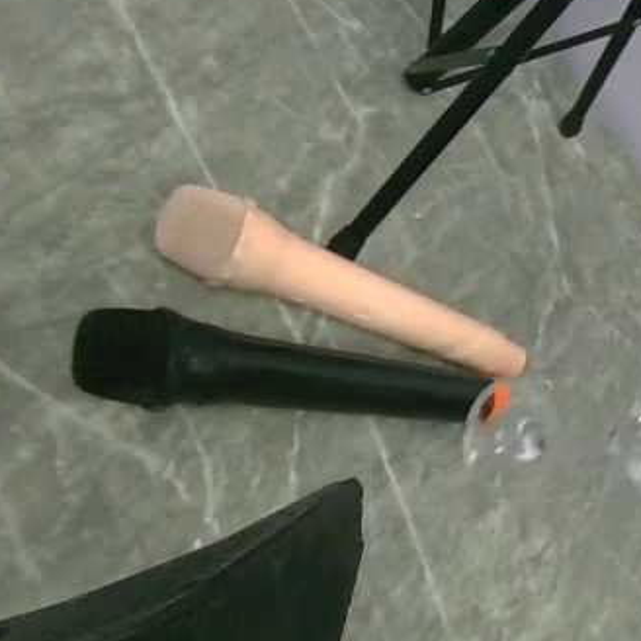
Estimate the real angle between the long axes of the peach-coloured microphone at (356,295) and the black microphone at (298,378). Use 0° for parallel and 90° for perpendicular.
11°
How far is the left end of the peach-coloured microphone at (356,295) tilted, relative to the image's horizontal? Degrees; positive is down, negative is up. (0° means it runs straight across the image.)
-23
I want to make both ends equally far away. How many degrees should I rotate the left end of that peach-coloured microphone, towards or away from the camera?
turn it 28° away from the camera
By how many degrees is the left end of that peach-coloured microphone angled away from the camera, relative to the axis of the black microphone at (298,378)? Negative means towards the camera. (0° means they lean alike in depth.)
5
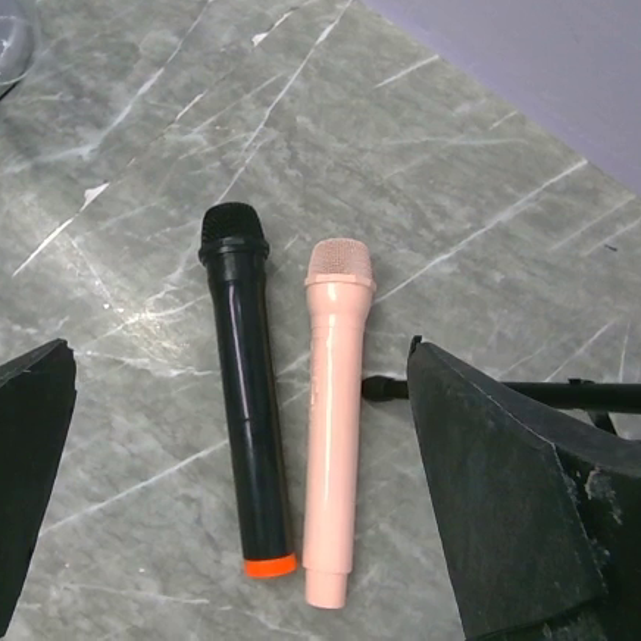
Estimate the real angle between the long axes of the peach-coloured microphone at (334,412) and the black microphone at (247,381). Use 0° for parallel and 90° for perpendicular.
12°
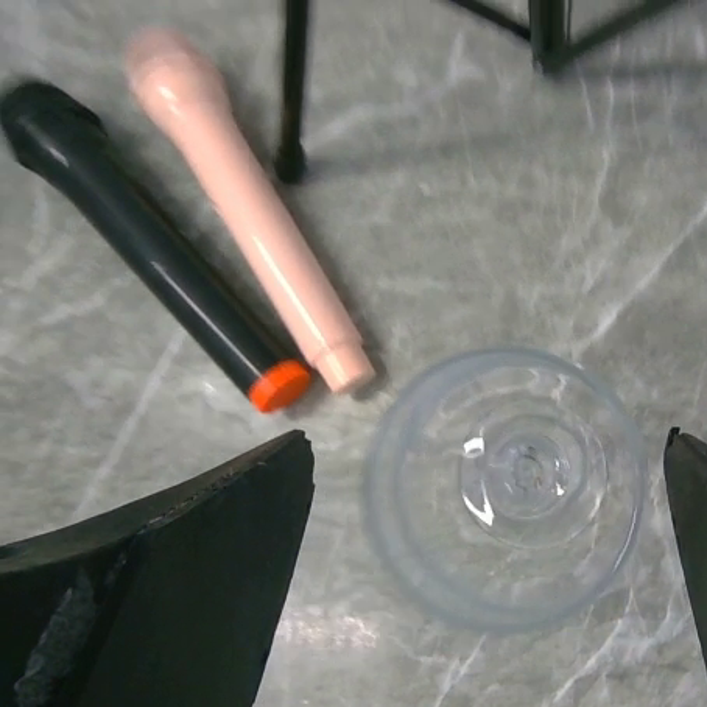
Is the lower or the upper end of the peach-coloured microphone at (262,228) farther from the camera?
upper
